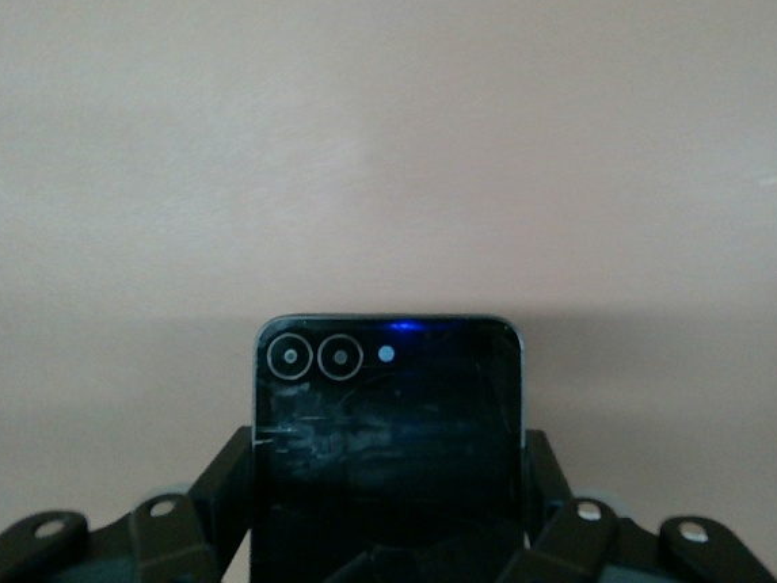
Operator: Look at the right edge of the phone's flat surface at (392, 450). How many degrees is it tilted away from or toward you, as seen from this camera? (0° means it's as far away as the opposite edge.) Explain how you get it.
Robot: Normal (right, down, forward): [-0.06, -0.03, -1.00]
Result: toward by 3°
